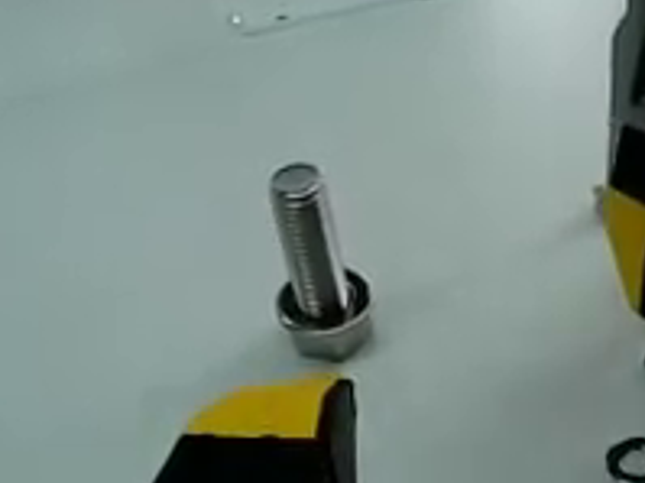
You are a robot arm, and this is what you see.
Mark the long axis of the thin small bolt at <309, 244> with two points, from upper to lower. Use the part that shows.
<292, 163> and <330, 324>

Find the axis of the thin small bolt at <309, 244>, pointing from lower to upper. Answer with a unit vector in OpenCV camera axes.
[-0.17, -0.83, -0.53]

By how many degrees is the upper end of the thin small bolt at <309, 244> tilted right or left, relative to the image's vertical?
Left by 13 deg

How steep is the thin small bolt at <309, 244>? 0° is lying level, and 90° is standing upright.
87 deg

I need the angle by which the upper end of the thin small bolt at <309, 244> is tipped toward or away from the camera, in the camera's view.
Toward the camera by 33 deg

